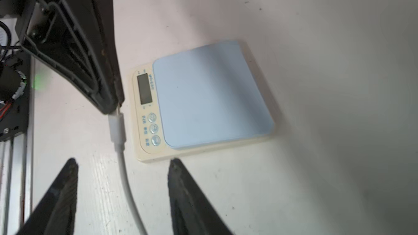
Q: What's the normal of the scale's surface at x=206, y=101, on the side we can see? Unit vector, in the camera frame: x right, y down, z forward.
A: (-0.03, -0.28, -0.96)
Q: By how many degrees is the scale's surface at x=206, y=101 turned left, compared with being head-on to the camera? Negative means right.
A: 3
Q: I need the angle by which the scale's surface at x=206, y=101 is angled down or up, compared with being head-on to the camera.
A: 20° up
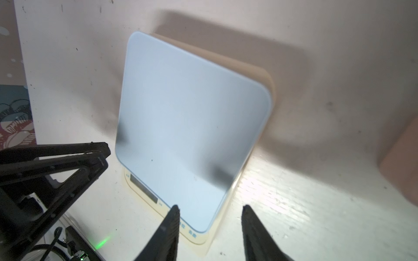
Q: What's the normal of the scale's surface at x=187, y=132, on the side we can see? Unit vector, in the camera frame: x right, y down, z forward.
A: (-0.44, 0.19, -0.88)
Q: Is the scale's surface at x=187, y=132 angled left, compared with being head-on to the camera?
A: yes
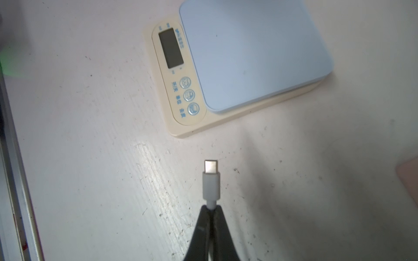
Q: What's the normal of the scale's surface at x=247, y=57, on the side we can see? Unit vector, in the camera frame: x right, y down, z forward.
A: (-0.10, -0.16, -0.98)
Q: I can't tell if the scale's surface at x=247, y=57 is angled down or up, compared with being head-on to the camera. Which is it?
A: up
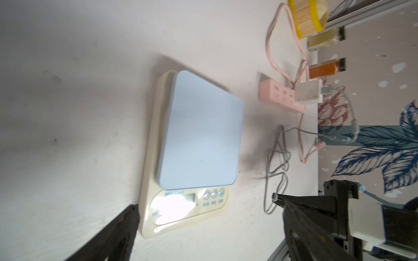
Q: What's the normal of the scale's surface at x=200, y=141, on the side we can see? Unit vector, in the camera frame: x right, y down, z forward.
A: (0.66, 0.03, -0.75)
